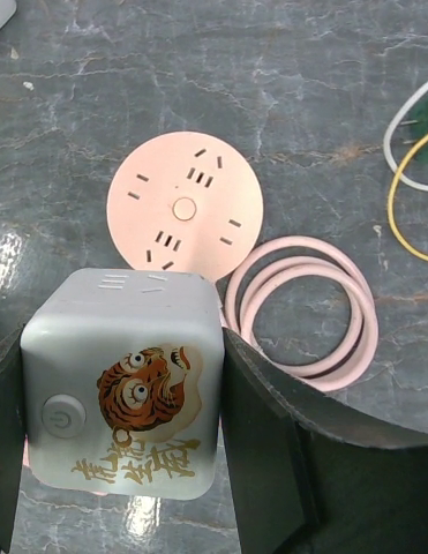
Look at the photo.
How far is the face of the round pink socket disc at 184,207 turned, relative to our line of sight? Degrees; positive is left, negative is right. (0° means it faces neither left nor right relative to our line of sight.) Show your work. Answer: Normal (right, down, forward): x=0.12, y=0.01, z=-0.99
Result: -3
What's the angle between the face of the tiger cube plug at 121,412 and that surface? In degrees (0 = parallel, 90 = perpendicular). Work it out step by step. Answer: Normal (right, down, forward): x=0.08, y=0.23, z=-0.97
Other normal: x=0.12, y=0.01, z=-0.99
Result: 13°.
